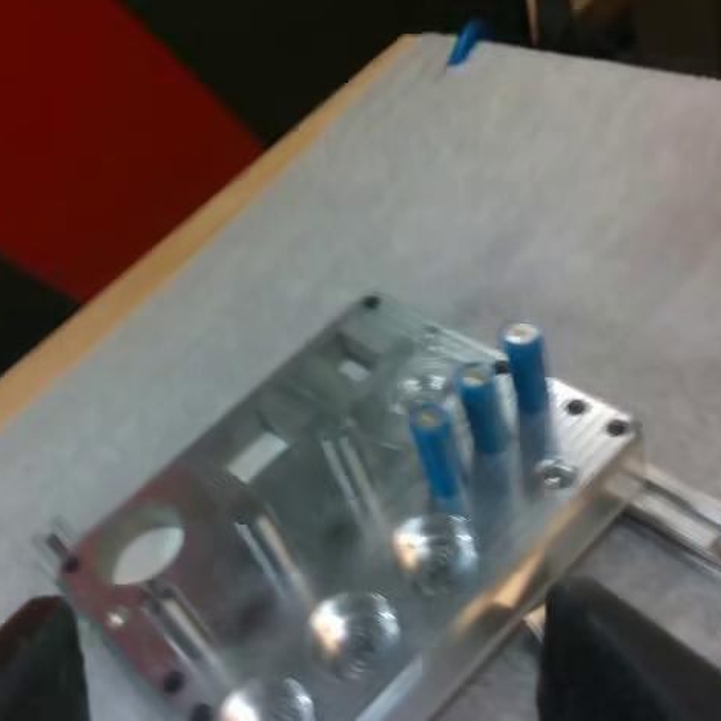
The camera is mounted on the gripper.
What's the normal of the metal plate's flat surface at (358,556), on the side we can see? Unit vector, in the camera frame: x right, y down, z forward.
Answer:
x=-0.24, y=-0.67, z=-0.70
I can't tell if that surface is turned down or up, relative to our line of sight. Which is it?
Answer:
up
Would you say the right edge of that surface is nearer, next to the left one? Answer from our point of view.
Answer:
yes
